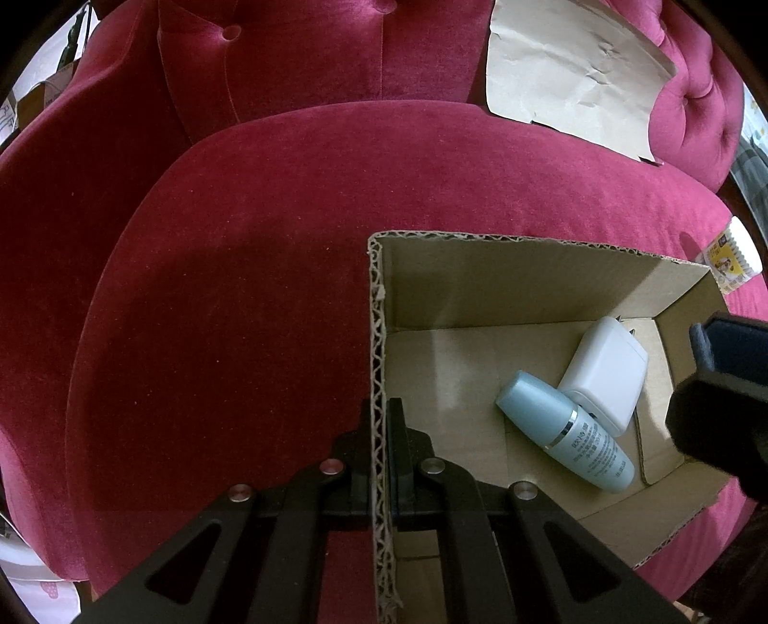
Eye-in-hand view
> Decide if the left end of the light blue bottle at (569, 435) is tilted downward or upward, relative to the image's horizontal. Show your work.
Ends: left (506, 384); right (628, 486)
Result: up
